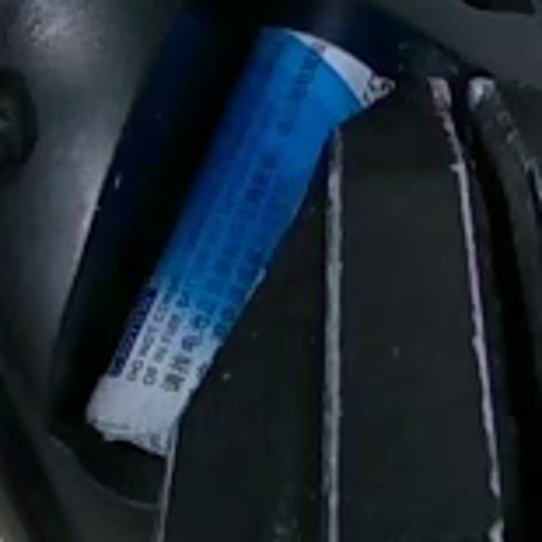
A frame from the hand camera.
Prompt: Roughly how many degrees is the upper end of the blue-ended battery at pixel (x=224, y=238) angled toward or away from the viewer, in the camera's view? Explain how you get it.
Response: Ends: upper (x=319, y=39); lower (x=125, y=446)
Axis, lower to upper (right, down, forward): x=0.42, y=-0.90, z=0.11
Result: 7° away from the viewer

